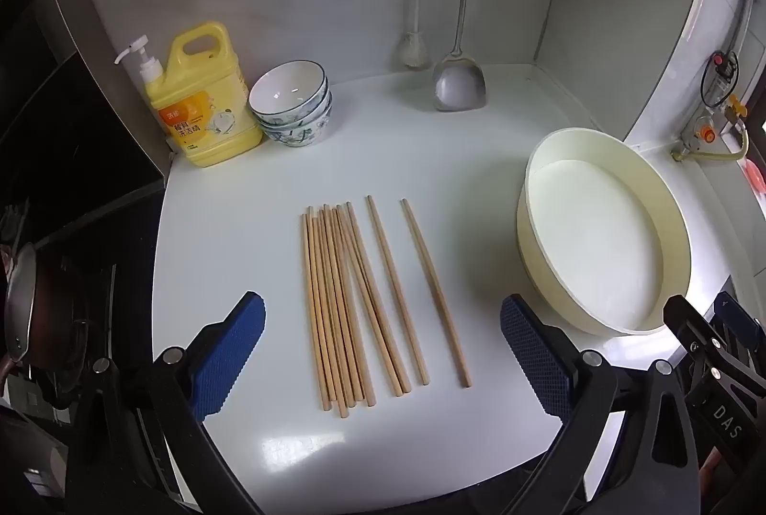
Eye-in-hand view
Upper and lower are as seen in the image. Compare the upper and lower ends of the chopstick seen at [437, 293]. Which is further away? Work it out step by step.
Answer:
Ends: upper [404, 198]; lower [469, 387]
Axis, lower to upper (right, down, forward): x=-0.25, y=-0.89, z=0.38
Result: The upper end
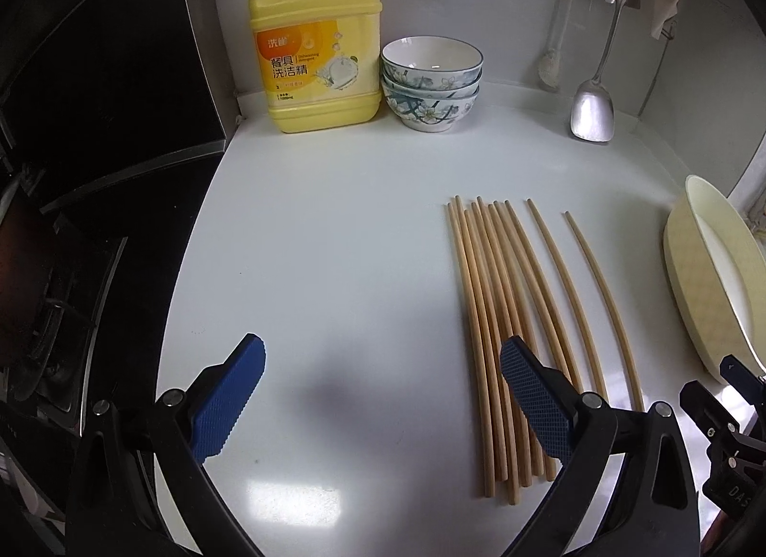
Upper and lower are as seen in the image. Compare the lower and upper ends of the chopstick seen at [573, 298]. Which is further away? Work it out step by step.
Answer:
Ends: upper [528, 198]; lower [604, 403]
Axis, lower to upper (right, down, forward): x=-0.09, y=-0.86, z=0.50
Result: The upper end
